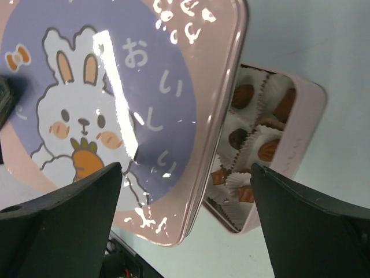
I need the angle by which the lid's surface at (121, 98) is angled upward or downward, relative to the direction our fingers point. upward by 34°
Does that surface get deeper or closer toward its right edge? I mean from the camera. closer
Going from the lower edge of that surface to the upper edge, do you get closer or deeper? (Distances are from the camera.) closer
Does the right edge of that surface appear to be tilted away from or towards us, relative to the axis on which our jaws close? towards us
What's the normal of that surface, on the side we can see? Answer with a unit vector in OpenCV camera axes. x=-0.38, y=0.26, z=-0.89
